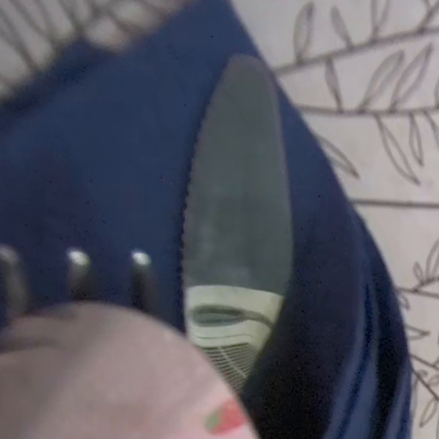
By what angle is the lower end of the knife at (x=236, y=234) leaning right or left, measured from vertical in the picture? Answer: 5 degrees left
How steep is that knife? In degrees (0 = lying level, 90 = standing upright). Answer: 0 degrees
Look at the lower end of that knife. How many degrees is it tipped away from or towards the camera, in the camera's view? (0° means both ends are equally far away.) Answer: 4 degrees towards
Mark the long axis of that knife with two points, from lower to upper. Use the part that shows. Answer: (x=221, y=387) and (x=252, y=56)
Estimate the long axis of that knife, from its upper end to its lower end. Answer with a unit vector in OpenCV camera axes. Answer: x=-0.19, y=0.98, z=-0.08
